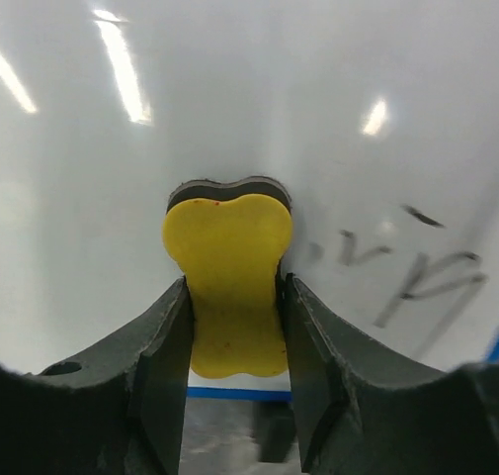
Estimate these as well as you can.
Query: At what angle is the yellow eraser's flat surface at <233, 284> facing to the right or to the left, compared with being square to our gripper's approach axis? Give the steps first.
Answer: Normal (right, down, forward): (0.03, 0.50, -0.87)
Fingers: (-0.01, -0.77, 0.63)
Result: To the right by 1°
